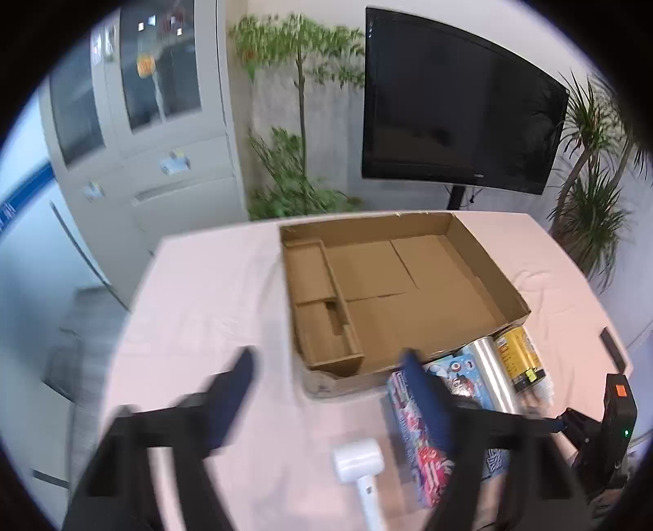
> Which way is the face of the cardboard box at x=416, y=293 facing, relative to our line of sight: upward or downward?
Upward
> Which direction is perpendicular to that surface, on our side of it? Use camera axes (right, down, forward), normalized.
x=-0.03, y=-0.73, z=-0.69
